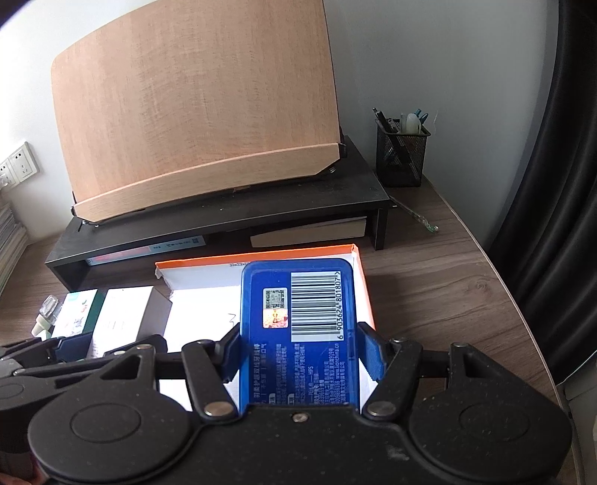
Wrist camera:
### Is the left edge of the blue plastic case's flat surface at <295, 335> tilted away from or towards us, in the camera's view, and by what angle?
3° away from us

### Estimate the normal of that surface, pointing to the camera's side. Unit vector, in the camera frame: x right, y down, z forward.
(-0.04, -0.43, -0.90)

